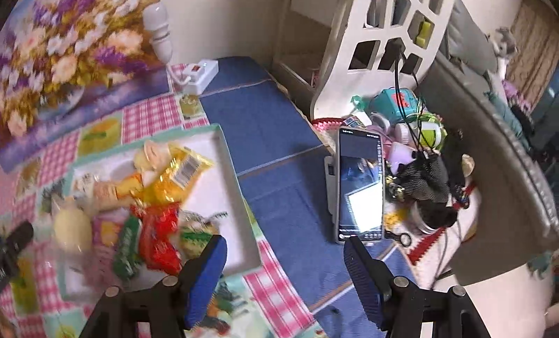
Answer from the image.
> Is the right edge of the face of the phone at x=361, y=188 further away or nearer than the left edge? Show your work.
Normal (right, down, forward): [0.11, -0.20, -0.97]
Result: Further away
